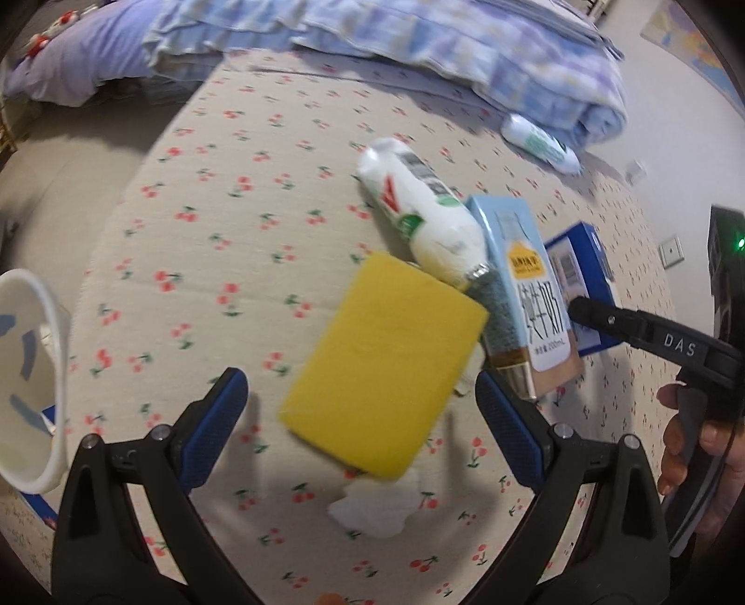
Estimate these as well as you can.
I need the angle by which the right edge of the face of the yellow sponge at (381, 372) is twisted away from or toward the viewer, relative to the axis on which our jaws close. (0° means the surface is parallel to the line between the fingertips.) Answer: 4 deg away from the viewer
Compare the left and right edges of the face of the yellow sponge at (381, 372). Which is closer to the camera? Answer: the left edge
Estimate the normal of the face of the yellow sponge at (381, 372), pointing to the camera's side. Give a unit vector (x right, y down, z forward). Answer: x=0.12, y=-0.18, z=-0.98
